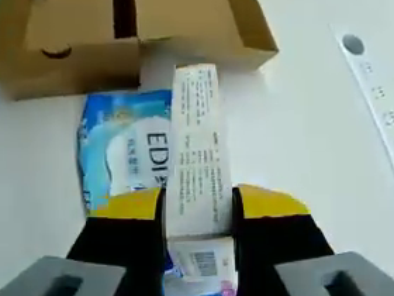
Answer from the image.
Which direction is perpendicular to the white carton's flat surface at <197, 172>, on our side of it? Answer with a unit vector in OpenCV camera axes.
x=-0.03, y=-0.64, z=-0.77
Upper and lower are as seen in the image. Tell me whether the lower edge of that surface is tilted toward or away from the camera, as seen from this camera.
Toward.
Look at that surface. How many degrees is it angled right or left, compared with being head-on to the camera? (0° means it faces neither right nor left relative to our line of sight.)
Left by 2 degrees.
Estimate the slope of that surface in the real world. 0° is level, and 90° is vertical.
24 degrees.
